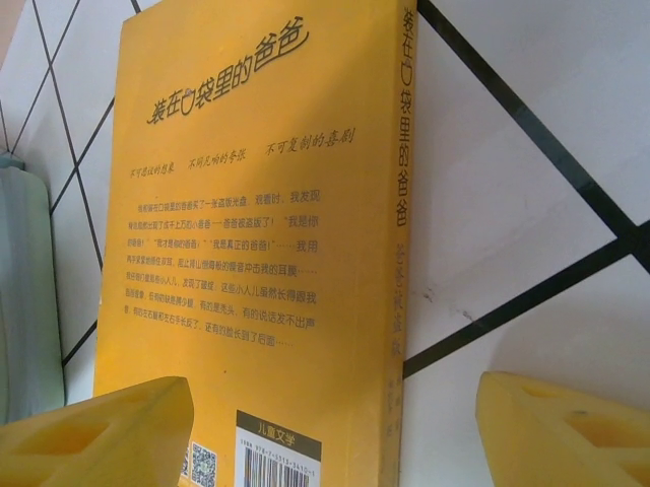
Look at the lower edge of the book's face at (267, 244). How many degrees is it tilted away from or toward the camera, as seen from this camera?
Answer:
toward by 5°
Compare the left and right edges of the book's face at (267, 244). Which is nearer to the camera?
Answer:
right
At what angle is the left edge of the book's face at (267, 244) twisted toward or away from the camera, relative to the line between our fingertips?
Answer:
away by 35°
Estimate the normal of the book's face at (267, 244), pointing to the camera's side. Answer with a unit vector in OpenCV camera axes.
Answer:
x=-0.59, y=-0.07, z=-0.80
